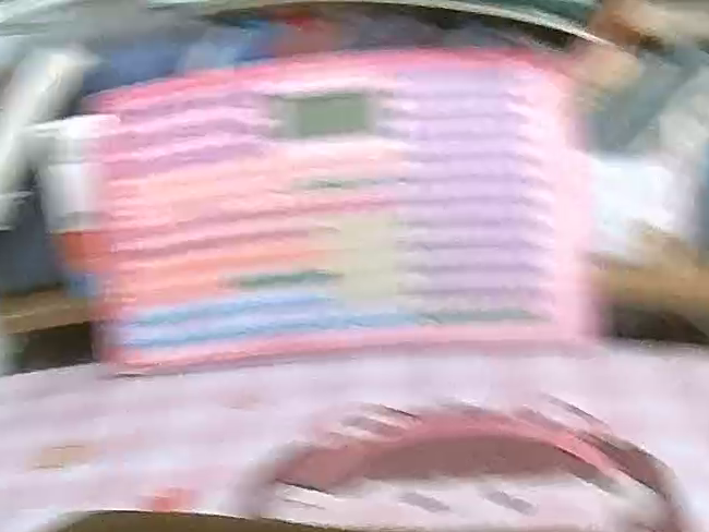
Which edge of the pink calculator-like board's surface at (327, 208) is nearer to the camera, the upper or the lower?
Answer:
lower
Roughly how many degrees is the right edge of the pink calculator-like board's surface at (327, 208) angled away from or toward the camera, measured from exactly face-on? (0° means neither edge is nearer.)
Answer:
7 degrees toward
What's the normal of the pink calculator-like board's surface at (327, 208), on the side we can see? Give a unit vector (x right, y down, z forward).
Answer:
[-0.08, -0.21, -0.97]
